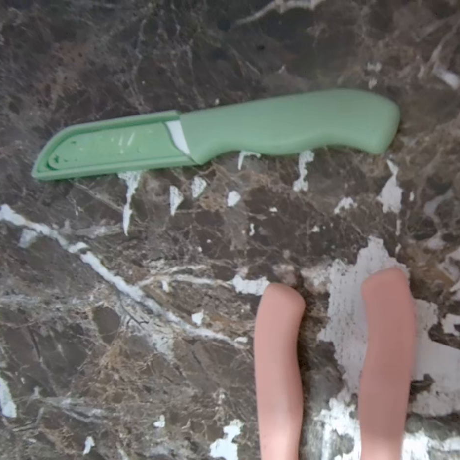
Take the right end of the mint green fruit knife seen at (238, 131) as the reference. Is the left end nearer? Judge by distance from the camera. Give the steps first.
Ends: left (23, 158); right (399, 111)
Axis, right to left (right, down, forward): (-0.79, 0.06, 0.62)
Result: No.

